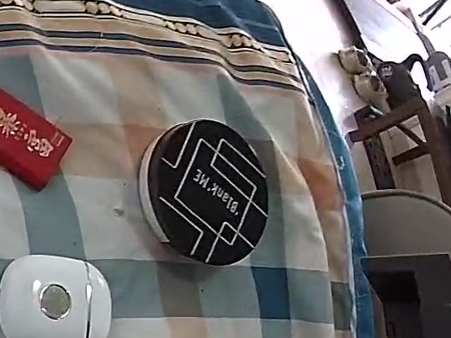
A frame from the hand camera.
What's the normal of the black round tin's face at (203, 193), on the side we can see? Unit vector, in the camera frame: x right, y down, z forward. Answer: (0.54, -0.08, -0.84)
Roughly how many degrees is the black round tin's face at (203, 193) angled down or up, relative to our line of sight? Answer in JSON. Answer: {"direction": "up", "degrees": 2}
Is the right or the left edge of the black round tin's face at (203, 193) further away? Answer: the right edge
